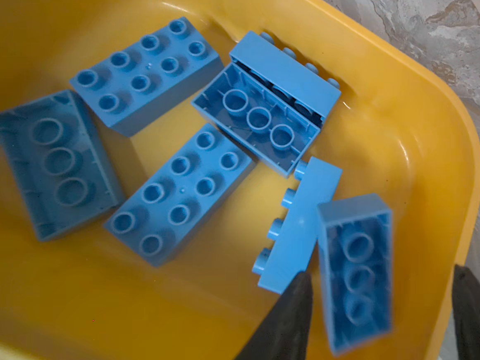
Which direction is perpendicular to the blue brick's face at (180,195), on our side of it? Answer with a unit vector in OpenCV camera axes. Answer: (-0.16, -0.13, -0.98)
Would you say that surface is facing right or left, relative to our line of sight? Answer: left
